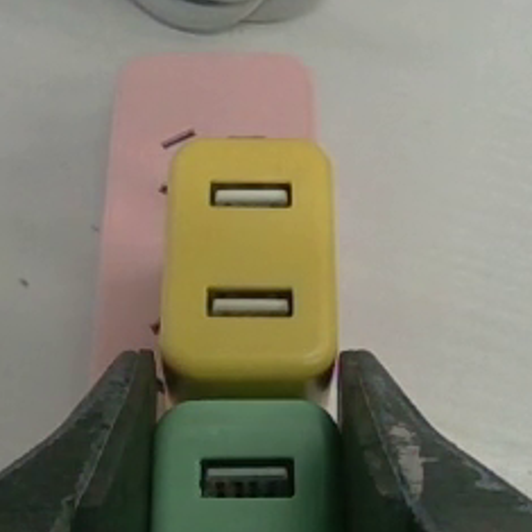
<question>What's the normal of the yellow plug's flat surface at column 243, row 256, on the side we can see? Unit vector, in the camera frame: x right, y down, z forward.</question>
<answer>(0.00, -0.45, -0.89)</answer>
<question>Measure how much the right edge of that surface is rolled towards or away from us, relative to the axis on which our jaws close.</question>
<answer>0°</answer>
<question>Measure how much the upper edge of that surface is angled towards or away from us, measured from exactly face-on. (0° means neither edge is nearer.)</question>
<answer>away by 27°</answer>
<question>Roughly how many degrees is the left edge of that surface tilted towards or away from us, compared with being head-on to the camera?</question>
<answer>away by 1°</answer>
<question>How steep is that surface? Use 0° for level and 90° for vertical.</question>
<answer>1°</answer>
